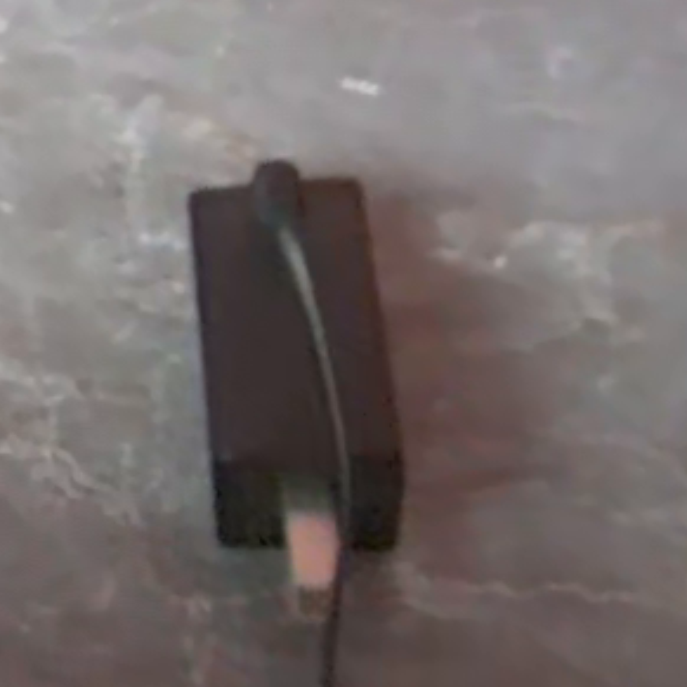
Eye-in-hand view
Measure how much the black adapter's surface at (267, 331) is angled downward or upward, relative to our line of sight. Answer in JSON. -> {"direction": "up", "degrees": 29}
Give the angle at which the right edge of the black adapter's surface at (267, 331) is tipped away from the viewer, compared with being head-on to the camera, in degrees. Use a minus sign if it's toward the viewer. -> 5
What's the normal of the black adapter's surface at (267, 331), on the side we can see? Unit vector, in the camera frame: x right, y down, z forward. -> (0.10, -0.47, -0.87)
